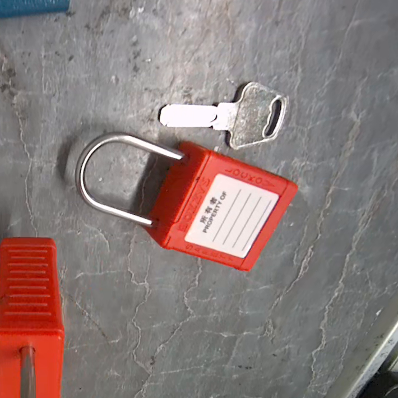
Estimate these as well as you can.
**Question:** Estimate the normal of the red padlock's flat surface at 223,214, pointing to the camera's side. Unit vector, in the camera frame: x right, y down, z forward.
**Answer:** (0.48, 0.33, -0.81)

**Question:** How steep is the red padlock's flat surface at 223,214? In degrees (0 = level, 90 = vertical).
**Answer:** 0 deg

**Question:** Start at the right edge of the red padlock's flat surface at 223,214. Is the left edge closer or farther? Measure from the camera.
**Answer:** closer

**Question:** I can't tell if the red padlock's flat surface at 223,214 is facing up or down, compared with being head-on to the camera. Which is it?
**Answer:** down

